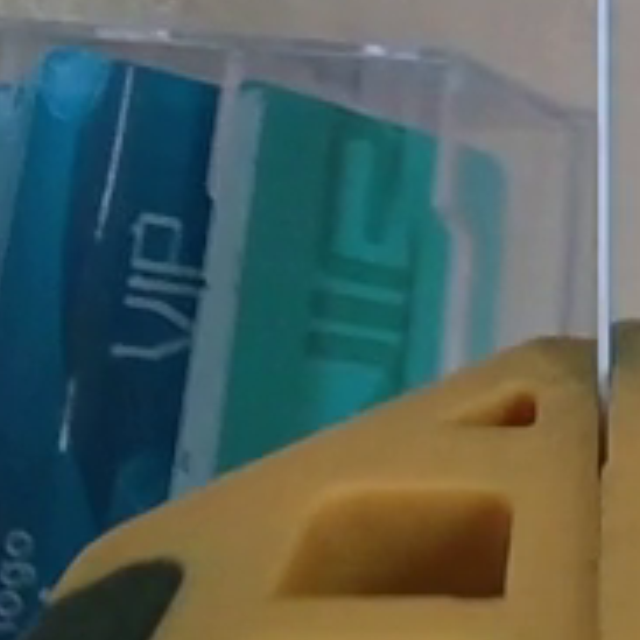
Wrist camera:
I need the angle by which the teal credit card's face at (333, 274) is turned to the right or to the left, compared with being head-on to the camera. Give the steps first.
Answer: Normal (right, down, forward): (0.63, -0.03, -0.77)
Result: 40 degrees right
